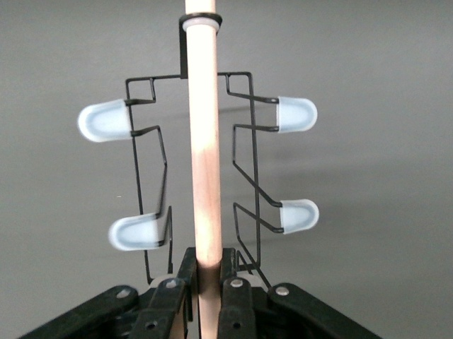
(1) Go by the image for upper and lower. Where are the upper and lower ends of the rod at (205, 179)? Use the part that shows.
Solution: (200, 24) and (211, 338)
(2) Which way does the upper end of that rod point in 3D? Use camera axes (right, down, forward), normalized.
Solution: [-0.02, -0.99, -0.13]
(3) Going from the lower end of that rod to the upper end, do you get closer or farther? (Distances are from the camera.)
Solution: Closer
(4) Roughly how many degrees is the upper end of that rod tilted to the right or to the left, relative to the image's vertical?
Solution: 2 deg to the left
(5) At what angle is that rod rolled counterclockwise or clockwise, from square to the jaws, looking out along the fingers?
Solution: 0 deg
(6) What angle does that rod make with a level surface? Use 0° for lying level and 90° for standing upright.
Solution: 4 deg
